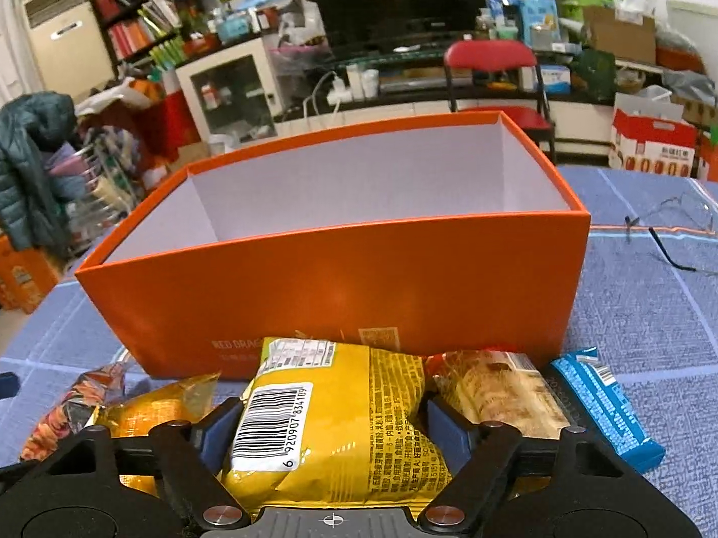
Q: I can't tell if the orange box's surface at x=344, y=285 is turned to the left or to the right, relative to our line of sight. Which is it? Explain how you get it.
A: Normal (right, down, forward): (-0.11, 0.61, -0.79)
Result: Left
